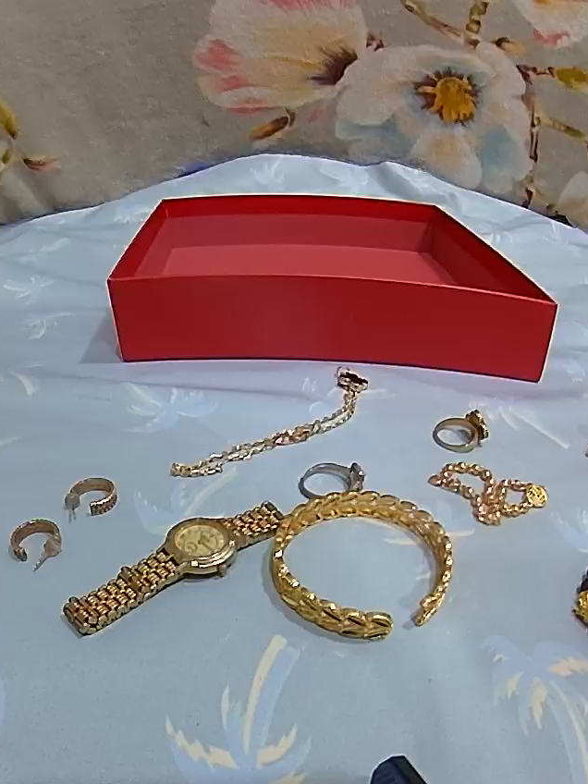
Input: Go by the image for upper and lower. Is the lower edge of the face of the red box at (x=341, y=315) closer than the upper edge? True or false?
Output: False
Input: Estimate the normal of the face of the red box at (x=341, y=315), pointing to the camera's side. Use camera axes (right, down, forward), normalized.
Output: [0.05, 0.49, -0.87]
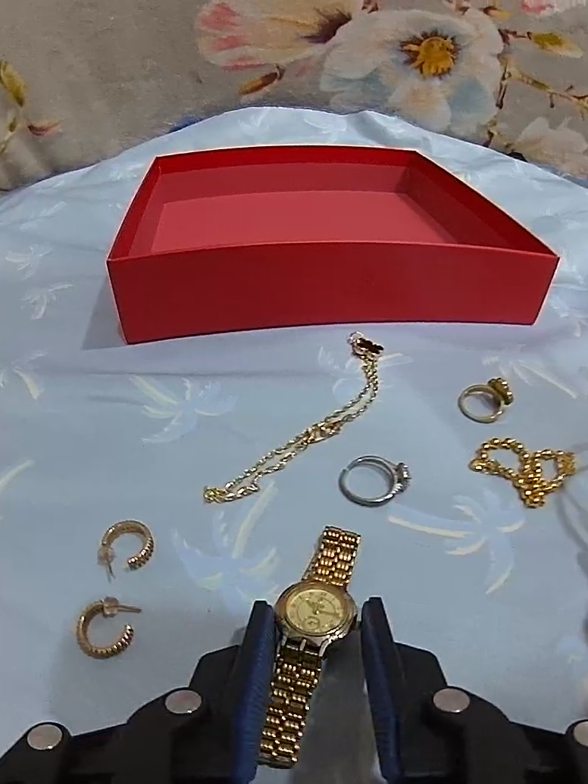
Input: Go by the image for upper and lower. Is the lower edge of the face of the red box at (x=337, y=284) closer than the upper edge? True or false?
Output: False
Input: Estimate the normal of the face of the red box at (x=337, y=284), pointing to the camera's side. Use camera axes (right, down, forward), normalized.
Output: [0.15, 0.65, -0.74]
